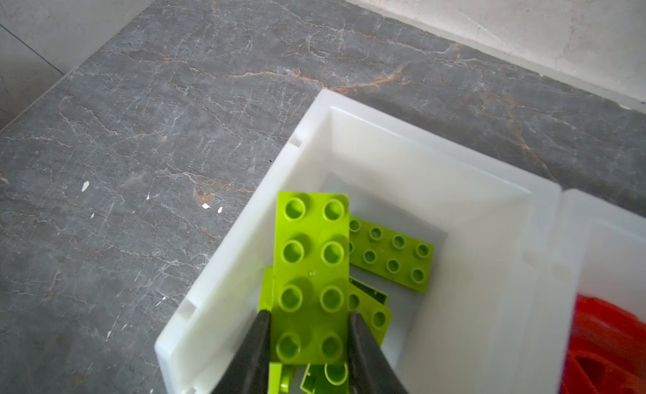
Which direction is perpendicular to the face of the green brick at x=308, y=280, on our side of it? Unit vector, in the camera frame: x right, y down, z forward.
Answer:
[0.11, -0.26, -0.96]
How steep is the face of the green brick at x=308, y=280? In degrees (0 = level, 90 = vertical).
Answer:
10°
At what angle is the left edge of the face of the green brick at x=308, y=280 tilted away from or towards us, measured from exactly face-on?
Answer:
3° towards
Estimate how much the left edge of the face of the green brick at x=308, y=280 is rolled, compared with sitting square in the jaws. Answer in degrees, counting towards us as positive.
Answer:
3
